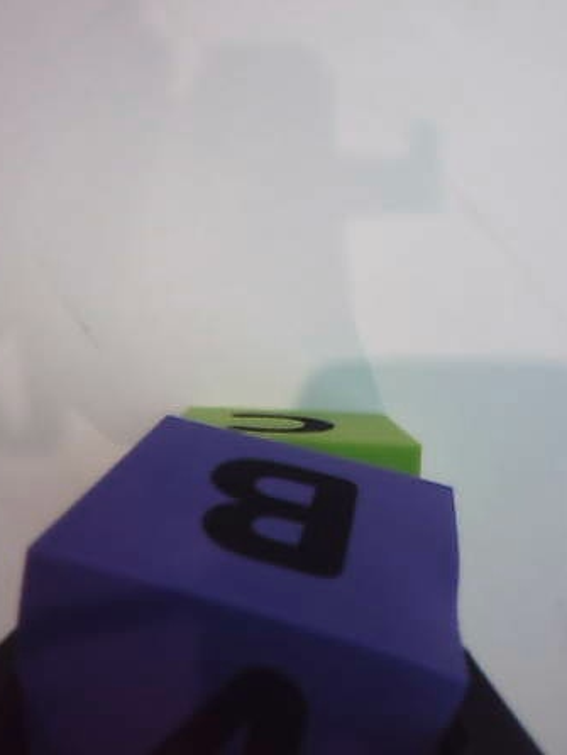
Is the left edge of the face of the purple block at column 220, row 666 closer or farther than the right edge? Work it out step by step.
Normal (right, down, forward): (-0.16, 0.17, -0.97)
Result: farther
